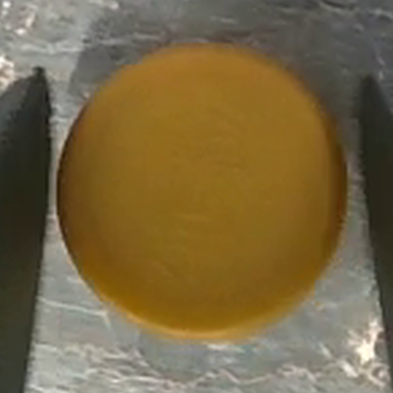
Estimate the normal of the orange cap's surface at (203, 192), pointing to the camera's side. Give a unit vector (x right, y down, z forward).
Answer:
x=-0.07, y=0.13, z=-0.99
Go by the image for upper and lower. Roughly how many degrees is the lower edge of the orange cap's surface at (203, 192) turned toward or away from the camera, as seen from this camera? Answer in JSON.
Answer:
{"direction": "away", "degrees": 7}
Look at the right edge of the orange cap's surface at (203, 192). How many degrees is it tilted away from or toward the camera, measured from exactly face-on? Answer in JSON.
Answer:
{"direction": "toward", "degrees": 4}
